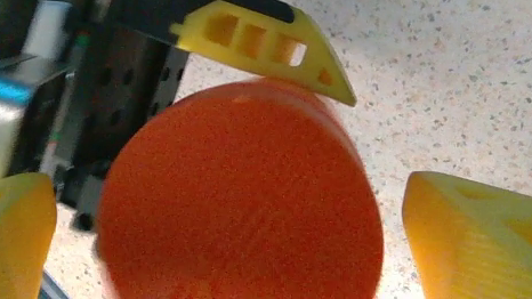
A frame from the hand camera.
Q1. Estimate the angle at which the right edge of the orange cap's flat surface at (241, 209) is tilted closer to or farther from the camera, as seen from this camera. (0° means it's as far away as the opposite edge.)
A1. 7° closer

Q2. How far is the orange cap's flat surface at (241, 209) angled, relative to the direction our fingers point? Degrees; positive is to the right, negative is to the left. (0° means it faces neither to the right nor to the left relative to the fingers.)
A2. -10

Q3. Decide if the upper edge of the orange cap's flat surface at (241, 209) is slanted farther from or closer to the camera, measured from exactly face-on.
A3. closer

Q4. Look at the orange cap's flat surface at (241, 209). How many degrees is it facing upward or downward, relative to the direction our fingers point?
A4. 31° up

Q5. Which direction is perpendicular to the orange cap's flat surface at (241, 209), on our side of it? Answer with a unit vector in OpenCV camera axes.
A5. (-0.07, 0.18, -0.98)

